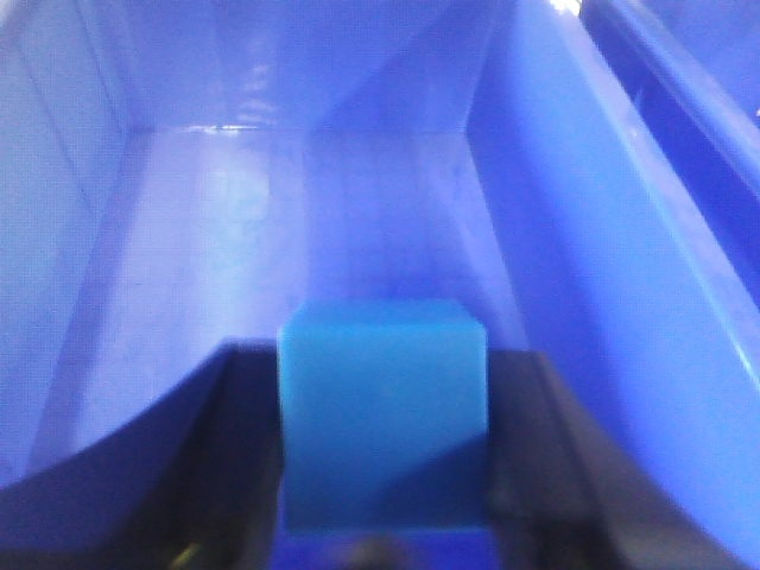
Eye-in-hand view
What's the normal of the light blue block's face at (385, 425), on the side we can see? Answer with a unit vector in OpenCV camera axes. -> [0.04, 0.12, -0.99]
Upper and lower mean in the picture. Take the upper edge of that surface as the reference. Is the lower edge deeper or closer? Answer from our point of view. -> Deeper
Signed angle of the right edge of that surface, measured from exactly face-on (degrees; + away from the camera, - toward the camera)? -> 3
